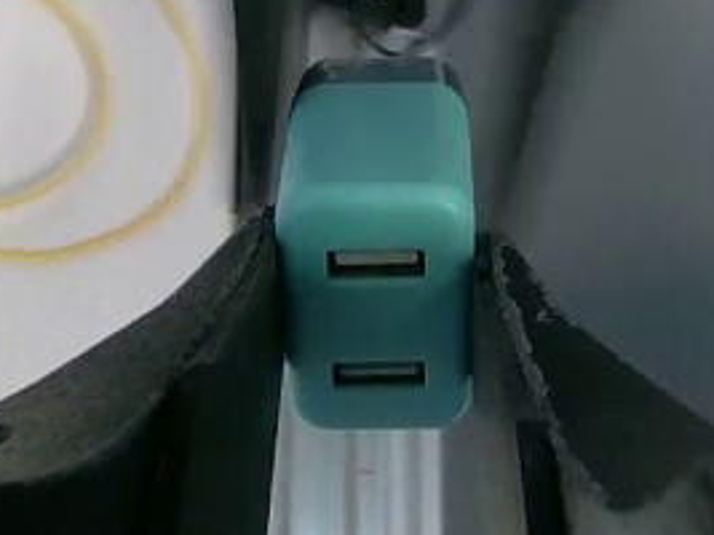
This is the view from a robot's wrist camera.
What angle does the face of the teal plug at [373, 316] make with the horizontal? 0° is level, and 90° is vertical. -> 53 degrees
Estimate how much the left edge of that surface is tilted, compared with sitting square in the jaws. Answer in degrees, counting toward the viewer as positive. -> 2
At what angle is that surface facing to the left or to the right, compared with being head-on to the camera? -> left by 1 degree
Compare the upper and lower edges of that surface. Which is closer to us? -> upper
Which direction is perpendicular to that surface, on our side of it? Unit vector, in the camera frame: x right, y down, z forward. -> x=-0.03, y=0.57, z=-0.82
